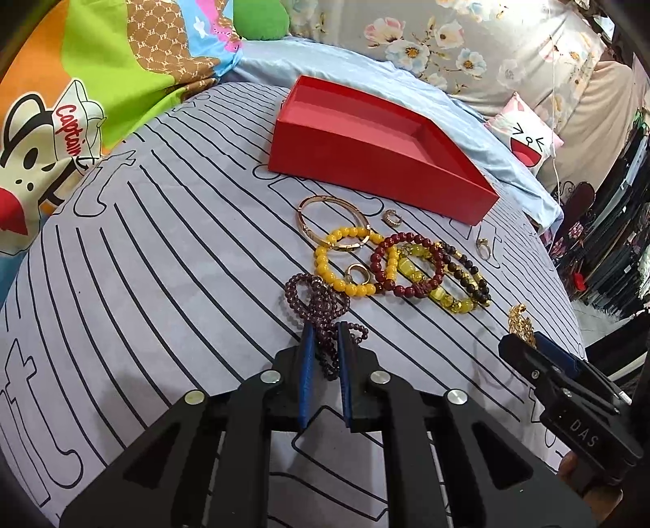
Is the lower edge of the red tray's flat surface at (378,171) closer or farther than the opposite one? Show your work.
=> Normal (right, down, forward): [0.00, 0.82, -0.57]
Result: Farther.
